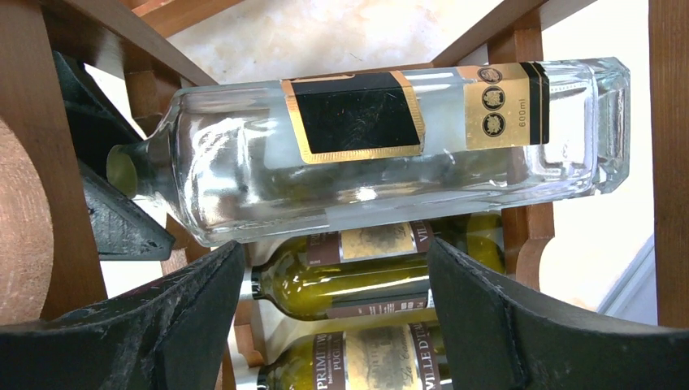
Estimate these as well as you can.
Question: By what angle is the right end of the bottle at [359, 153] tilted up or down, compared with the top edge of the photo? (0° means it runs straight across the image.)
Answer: up by 7 degrees

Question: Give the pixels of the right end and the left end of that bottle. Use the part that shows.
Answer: [629, 121] and [109, 183]

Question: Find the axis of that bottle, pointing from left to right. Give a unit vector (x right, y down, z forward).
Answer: [0.99, -0.13, 0.06]

